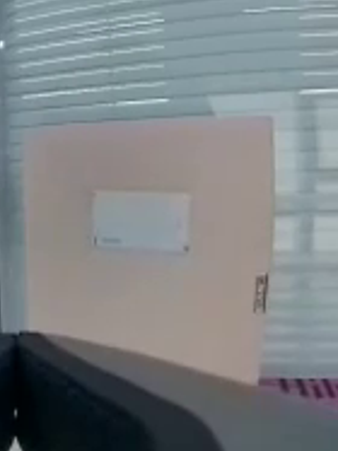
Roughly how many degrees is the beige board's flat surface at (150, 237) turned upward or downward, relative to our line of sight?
downward by 14 deg
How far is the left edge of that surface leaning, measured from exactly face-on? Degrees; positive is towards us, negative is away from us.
-6
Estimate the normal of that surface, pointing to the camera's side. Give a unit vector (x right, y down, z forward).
x=-0.05, y=0.21, z=-0.98
